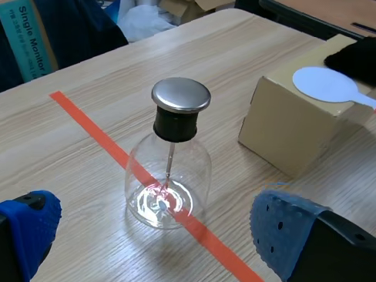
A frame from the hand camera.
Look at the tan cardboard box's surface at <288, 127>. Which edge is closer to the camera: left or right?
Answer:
Right
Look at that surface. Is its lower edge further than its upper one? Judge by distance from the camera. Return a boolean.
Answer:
True
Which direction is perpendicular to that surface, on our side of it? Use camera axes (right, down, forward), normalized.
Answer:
(-0.68, 0.41, -0.61)
